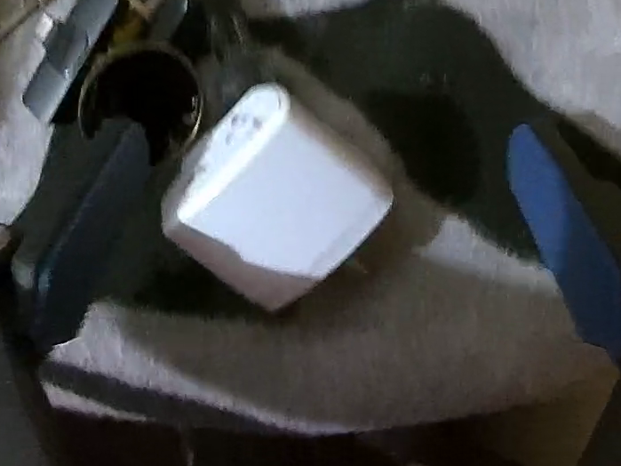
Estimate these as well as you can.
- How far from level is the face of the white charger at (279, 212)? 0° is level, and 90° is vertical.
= 50°
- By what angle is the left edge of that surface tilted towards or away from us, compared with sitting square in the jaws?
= 7° towards
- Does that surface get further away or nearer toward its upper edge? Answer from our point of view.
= nearer
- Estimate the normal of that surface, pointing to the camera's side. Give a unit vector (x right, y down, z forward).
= (0.10, 0.55, -0.83)
